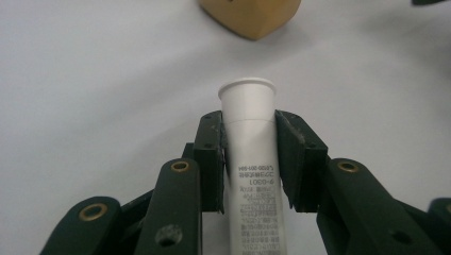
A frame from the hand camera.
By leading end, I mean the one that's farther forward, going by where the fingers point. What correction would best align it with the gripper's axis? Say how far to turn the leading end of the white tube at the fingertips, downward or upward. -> Turn it downward by 57°
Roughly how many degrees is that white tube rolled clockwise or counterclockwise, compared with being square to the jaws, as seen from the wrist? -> Counterclockwise by 1°
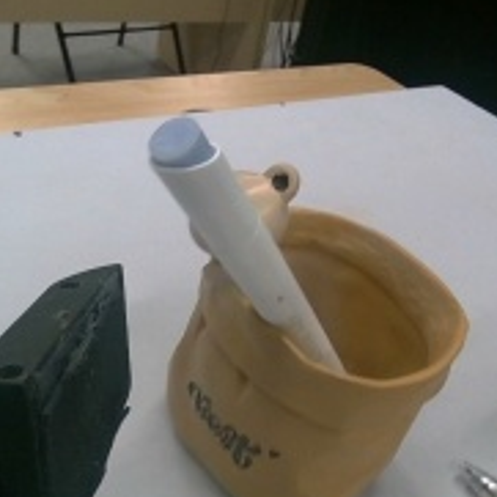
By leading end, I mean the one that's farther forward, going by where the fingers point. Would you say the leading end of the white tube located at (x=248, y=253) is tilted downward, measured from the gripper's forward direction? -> Yep
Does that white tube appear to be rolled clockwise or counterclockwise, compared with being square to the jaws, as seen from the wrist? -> Counterclockwise
